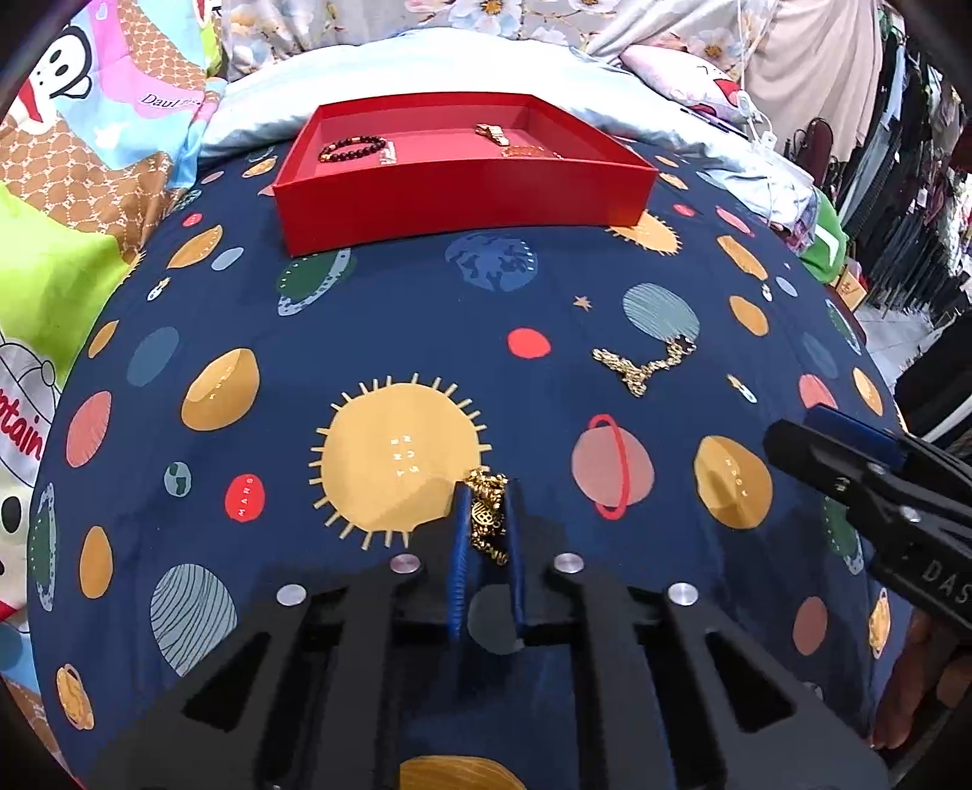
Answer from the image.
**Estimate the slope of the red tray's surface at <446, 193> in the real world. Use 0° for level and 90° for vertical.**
89 degrees.

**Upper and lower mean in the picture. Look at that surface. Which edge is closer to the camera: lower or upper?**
Upper.

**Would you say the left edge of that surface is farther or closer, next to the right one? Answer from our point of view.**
Closer.

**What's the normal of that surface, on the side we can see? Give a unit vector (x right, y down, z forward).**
x=0.27, y=0.83, z=-0.49

